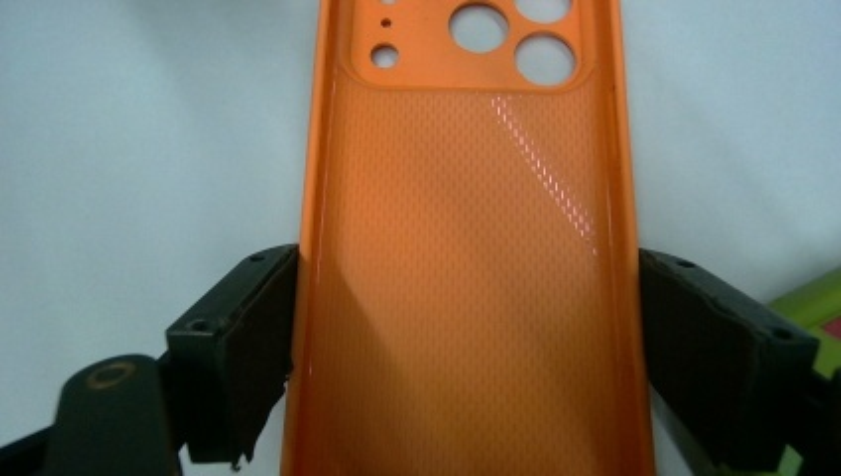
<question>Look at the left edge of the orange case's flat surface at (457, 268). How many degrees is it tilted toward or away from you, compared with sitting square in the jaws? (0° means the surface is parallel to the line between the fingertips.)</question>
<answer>2 deg away</answer>
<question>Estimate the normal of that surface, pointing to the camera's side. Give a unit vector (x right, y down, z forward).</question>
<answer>[-0.02, -0.20, -0.98]</answer>
